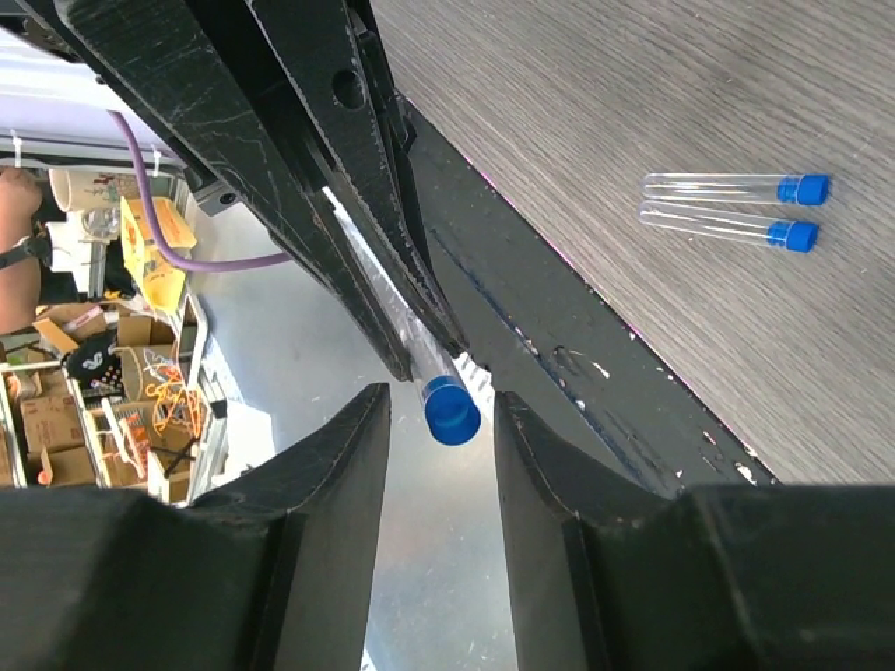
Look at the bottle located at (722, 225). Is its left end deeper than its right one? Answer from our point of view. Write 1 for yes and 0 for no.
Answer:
1
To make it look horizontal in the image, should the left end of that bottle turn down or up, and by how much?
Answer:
turn it down by 9°
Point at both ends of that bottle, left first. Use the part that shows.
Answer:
(639, 211) and (816, 240)
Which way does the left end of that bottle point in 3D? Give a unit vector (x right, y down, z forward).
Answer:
[-0.58, -0.31, 0.75]
